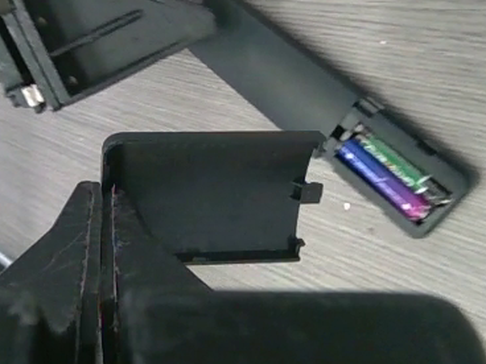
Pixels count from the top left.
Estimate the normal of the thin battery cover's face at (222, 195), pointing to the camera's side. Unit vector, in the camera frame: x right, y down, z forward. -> x=0.25, y=0.46, z=-0.85
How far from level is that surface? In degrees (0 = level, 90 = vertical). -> 52°
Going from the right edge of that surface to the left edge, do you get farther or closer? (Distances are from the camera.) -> Closer
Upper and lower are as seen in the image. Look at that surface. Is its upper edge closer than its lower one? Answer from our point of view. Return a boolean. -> True
